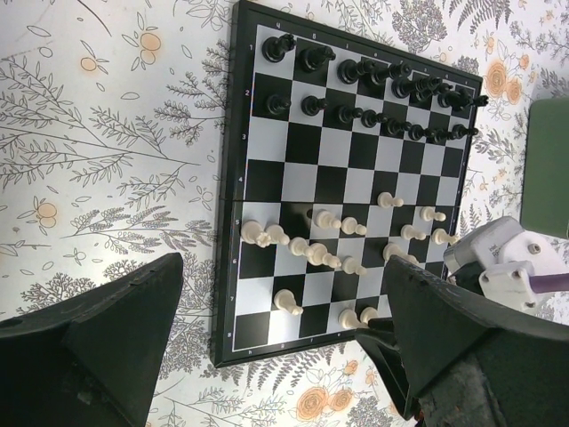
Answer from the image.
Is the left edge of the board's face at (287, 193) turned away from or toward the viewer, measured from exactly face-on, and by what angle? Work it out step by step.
Normal (right, down, forward): [0.46, 0.19, -0.87]
Result: Toward by 28°.
